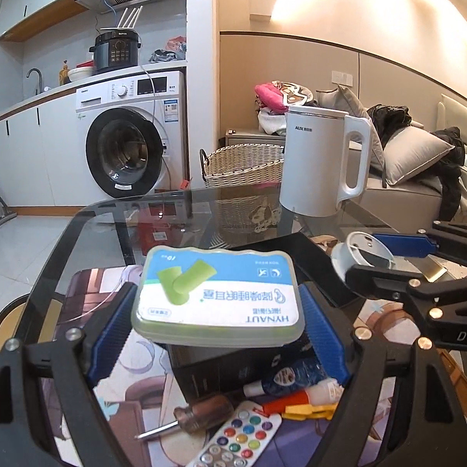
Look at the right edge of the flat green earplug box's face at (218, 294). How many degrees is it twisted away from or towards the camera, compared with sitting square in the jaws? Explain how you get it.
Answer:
Normal (right, down, forward): x=0.09, y=-0.73, z=-0.68
Line between the fingertips: x=1.00, y=0.00, z=0.07
Result: Away by 2 degrees.
